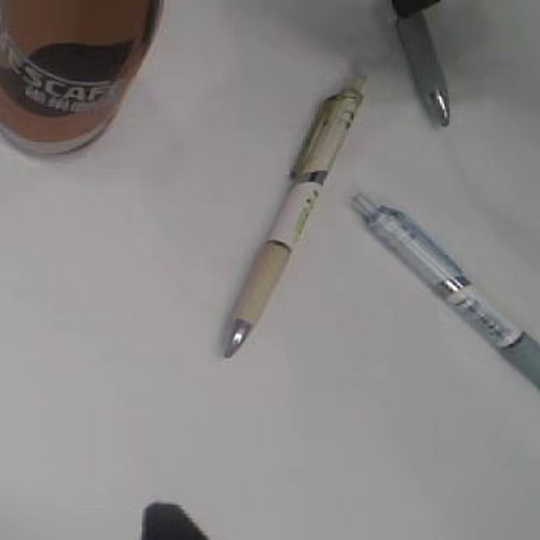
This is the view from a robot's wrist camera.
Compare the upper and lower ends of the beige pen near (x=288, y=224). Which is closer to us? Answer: the lower end
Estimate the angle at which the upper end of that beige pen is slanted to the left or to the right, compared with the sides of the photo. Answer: 24 degrees to the right
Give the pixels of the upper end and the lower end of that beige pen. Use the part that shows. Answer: (x=355, y=74) and (x=228, y=358)
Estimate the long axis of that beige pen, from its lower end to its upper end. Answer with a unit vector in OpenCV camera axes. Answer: x=0.35, y=-0.84, z=0.42
